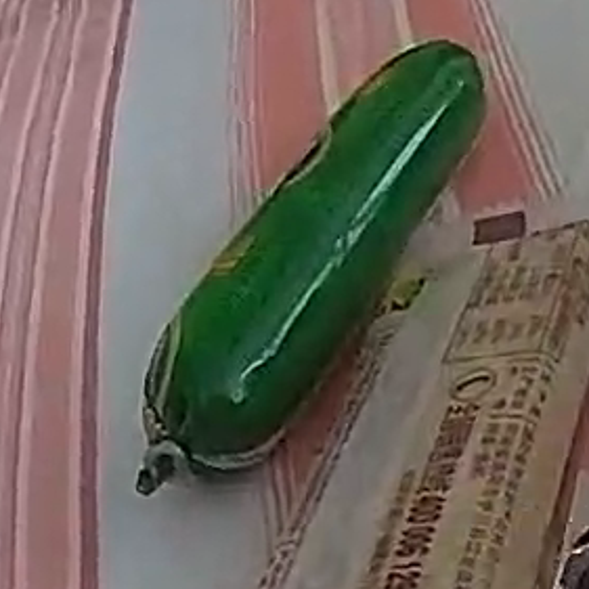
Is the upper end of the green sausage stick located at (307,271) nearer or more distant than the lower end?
more distant
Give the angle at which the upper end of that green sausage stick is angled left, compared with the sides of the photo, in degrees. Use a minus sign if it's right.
-34
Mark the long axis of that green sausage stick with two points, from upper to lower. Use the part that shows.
(467,48) and (162,504)
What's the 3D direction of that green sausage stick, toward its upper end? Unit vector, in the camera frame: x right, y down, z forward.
[0.43, -0.68, 0.59]
